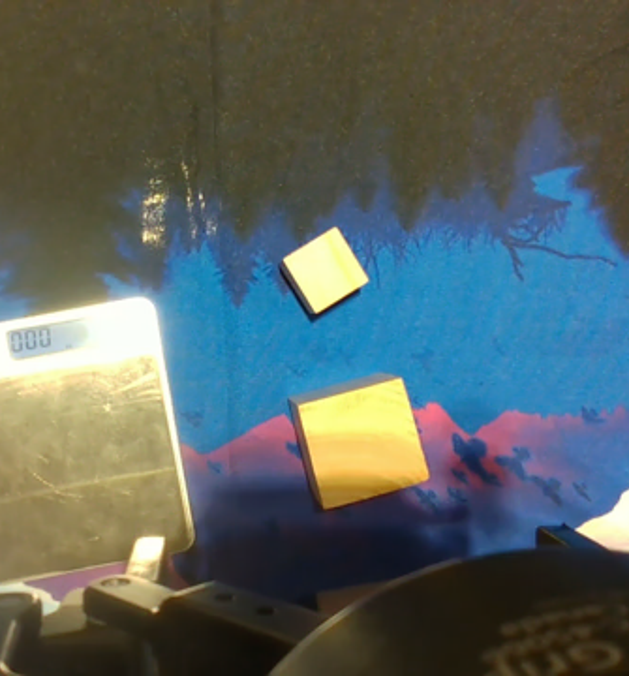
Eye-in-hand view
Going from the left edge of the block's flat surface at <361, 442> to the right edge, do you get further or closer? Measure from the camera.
further
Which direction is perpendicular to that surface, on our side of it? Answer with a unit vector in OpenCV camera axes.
[0.09, -0.01, -1.00]
